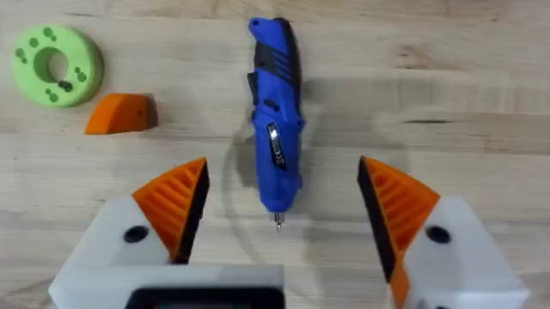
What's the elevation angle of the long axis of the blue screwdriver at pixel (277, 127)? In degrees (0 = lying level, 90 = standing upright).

3°.

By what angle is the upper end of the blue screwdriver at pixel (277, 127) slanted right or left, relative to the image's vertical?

Left by 2°.

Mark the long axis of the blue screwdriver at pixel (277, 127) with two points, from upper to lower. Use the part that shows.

(274, 17) and (280, 231)

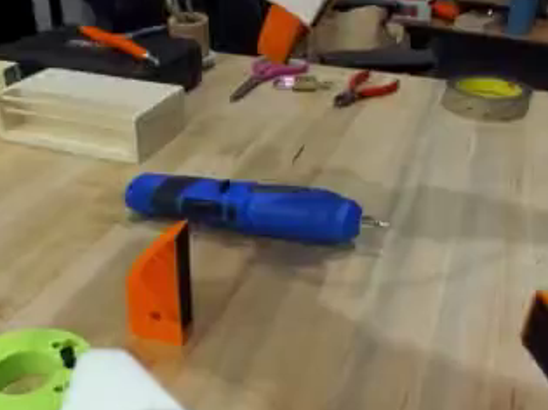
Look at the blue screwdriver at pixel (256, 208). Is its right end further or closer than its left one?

Closer.

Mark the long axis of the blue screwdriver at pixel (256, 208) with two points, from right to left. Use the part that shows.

(386, 226) and (126, 191)

